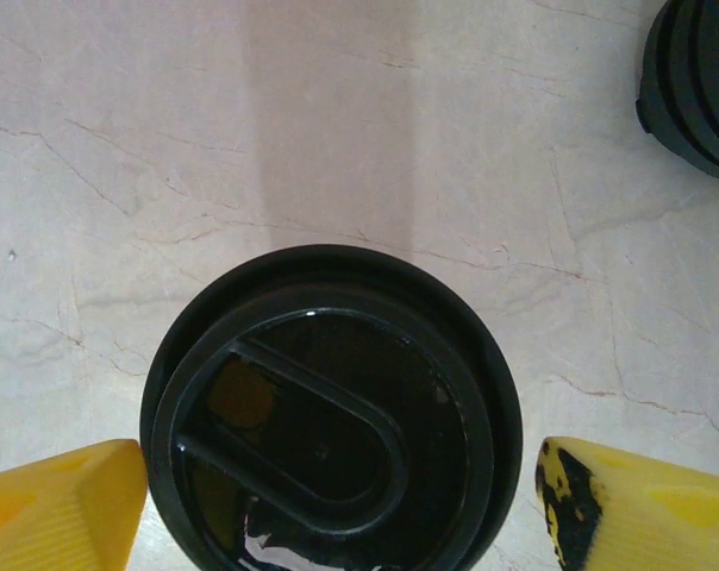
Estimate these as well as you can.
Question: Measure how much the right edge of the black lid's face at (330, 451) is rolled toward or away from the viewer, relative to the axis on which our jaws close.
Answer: toward by 5 degrees

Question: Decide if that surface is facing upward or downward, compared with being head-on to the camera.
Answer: down

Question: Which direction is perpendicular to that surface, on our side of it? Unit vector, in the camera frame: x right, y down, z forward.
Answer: [-0.04, 0.15, -0.99]

